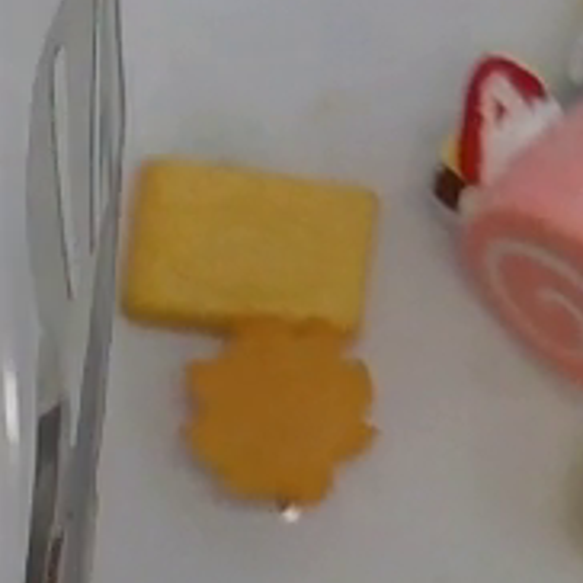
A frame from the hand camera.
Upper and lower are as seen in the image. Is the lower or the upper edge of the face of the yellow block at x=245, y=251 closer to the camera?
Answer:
Lower
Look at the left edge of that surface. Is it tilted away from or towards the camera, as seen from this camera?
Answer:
Towards
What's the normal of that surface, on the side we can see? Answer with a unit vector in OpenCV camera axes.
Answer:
x=0.34, y=-0.18, z=-0.93
